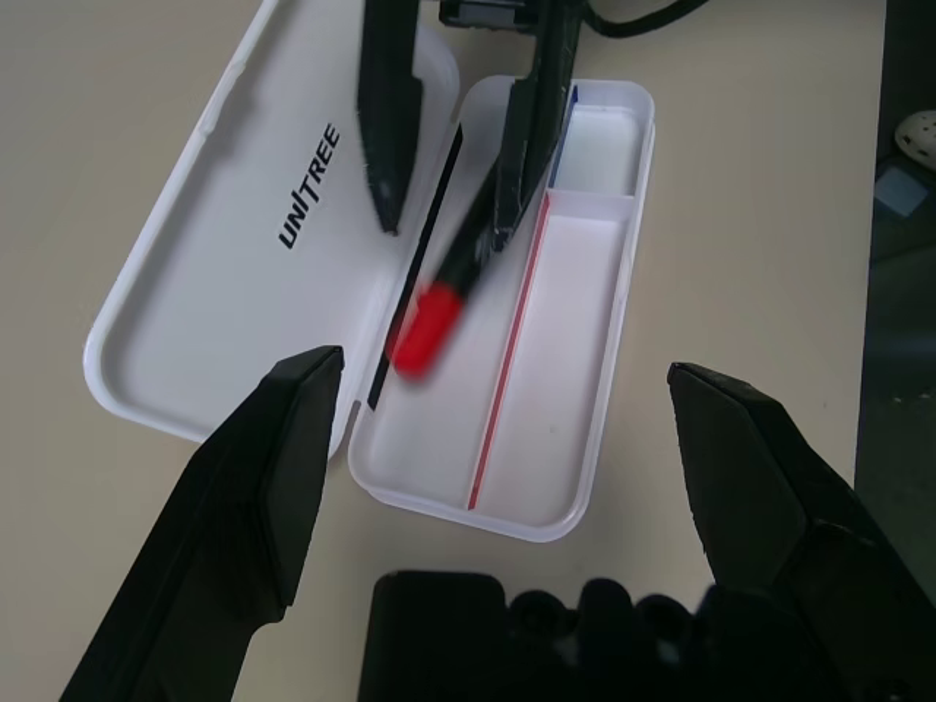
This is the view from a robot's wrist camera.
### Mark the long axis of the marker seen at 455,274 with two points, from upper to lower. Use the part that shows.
504,167 and 408,378

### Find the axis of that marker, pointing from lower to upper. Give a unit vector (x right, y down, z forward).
x=0.37, y=-0.87, z=0.31

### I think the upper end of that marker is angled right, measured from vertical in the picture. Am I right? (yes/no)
yes

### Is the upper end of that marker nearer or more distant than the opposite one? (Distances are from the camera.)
more distant

